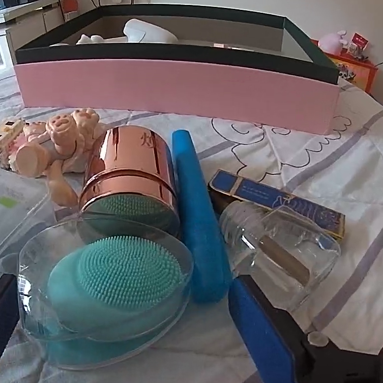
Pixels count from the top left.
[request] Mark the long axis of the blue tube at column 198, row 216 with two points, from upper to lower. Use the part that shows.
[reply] column 177, row 130 and column 214, row 302
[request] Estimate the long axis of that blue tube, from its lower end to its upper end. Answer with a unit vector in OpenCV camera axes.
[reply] x=-0.16, y=-0.70, z=0.69
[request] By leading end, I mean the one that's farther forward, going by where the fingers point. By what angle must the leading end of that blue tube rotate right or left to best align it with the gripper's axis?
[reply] 0°.
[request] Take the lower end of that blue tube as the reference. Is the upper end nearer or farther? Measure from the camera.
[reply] Farther.
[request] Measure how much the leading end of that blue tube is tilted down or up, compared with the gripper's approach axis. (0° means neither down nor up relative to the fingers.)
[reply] Up by 31°.
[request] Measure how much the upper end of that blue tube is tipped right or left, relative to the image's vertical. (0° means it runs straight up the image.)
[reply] Left by 12°.
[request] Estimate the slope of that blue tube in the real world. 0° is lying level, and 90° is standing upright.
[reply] 2°.
